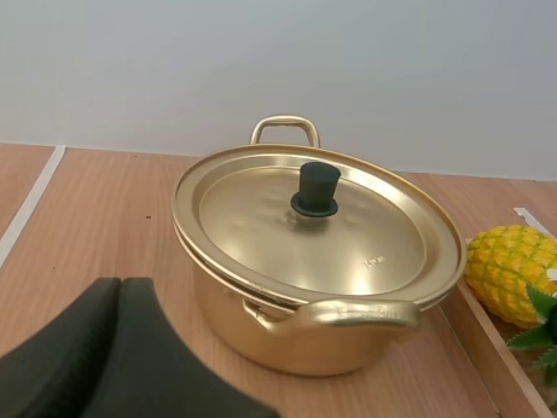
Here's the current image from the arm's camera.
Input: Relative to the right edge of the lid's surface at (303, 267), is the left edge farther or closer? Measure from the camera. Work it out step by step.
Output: Normal (right, down, forward): [0.16, -0.85, -0.51]
Result: closer
